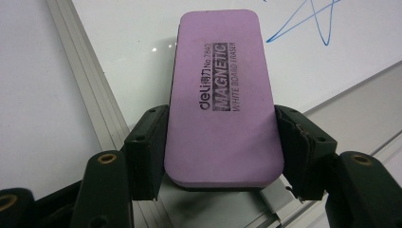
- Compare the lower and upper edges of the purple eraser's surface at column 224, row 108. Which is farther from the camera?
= upper
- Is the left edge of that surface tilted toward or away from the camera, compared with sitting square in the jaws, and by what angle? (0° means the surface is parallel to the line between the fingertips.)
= 0 degrees
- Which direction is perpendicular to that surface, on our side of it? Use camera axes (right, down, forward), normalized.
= [0.01, -0.46, -0.89]
